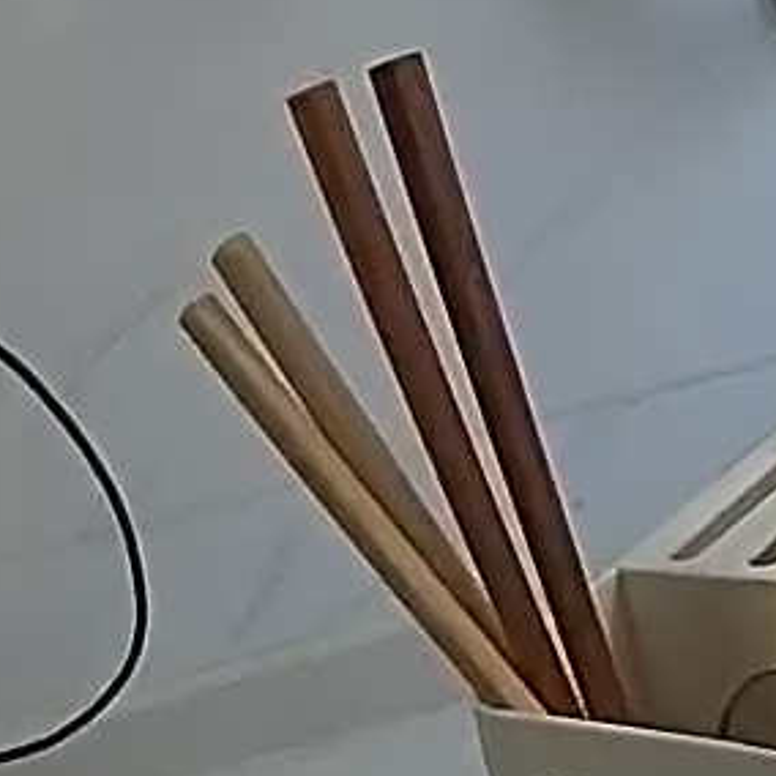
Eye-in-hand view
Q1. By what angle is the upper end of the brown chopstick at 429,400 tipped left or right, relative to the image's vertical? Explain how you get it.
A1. Ends: upper 309,85; lower 558,712
Result: left by 22°

